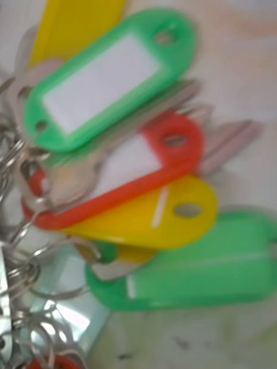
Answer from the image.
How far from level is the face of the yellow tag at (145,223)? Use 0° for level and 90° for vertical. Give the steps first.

Normal (right, down, forward): (0.05, -0.18, -0.98)
Up: (0.02, -0.17, -0.98)
Result: 2°

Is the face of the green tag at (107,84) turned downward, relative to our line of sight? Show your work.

Normal (right, down, forward): (0.16, -0.27, -0.95)
Result: no

